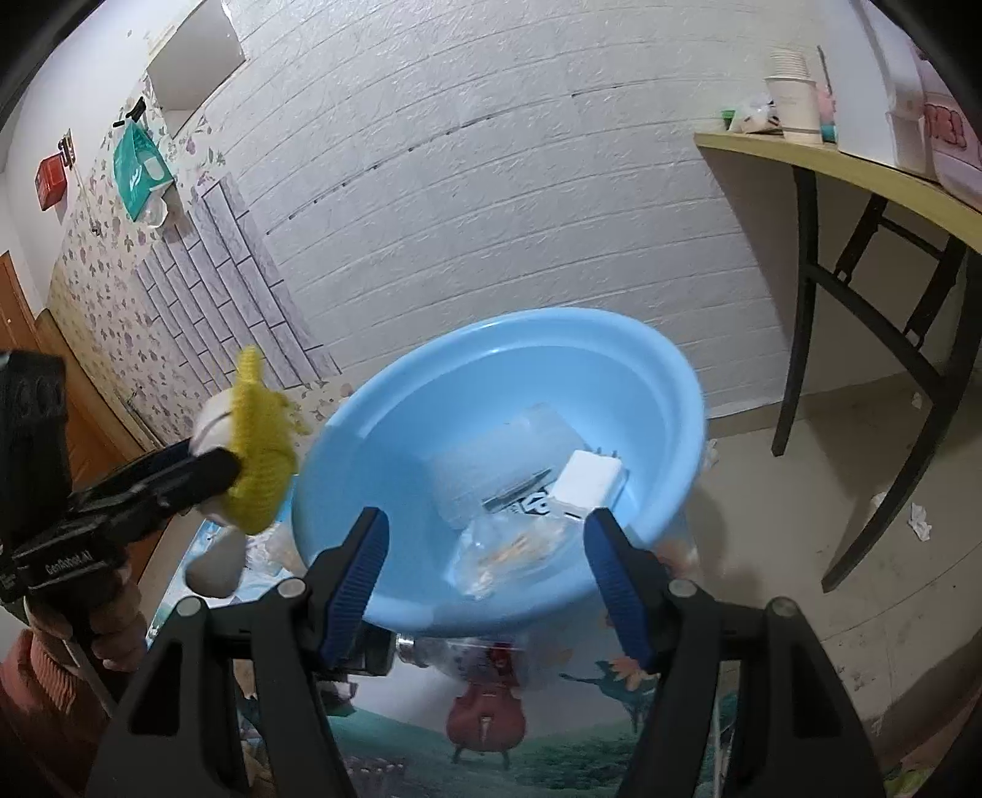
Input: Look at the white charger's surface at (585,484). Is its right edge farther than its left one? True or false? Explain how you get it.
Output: Normal (right, down, forward): x=-0.35, y=-0.74, z=-0.58
Result: false
